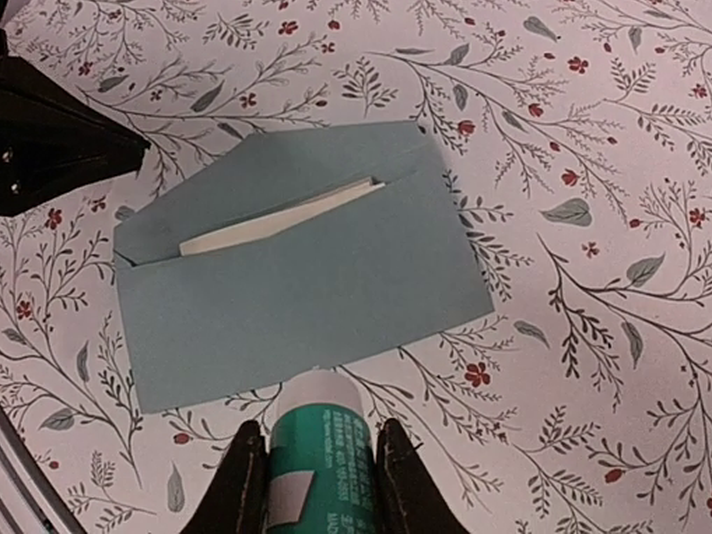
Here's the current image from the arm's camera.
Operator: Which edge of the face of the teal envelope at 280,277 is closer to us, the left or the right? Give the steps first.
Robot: Normal (right, down, forward): x=-0.08, y=-0.28, z=-0.96
Result: right
